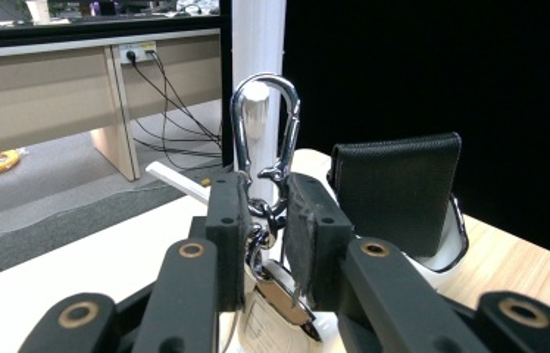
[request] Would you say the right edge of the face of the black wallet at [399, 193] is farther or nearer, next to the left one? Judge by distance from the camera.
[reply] farther
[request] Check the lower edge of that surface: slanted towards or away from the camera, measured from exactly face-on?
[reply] away from the camera
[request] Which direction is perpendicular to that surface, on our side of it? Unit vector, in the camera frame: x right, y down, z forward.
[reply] (0.20, 0.37, -0.91)
